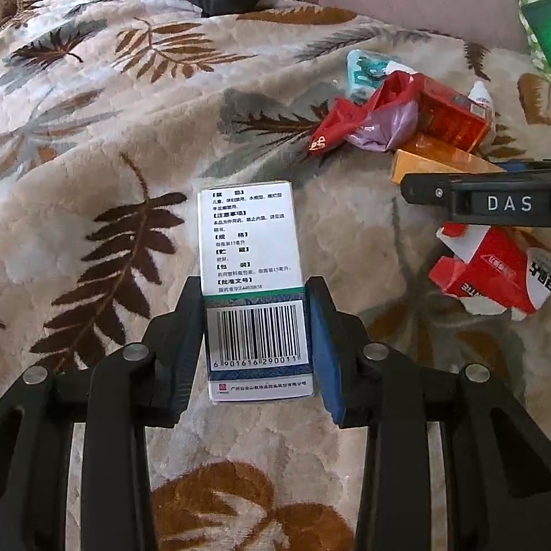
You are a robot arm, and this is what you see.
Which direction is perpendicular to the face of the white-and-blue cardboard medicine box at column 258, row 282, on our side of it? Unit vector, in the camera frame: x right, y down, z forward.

x=0.01, y=-0.14, z=-0.99

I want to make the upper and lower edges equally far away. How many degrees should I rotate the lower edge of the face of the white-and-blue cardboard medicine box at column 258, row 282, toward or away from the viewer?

Turn it away from the viewer by 7 deg

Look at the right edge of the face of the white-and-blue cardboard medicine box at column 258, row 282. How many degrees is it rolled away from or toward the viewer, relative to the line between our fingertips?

Toward by 3 deg

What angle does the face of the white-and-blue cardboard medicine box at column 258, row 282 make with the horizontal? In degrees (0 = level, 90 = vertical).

16 deg

